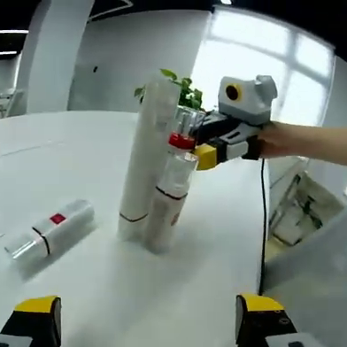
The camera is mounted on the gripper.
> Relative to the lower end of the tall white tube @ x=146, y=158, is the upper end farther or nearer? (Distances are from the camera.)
nearer
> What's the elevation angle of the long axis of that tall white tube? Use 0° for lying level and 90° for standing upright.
87°
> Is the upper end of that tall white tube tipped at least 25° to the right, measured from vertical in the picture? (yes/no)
no
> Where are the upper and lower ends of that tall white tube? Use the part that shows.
x=167, y=78 and x=128, y=239
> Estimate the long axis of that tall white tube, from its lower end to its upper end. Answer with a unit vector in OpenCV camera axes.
(0.28, -0.91, -0.31)
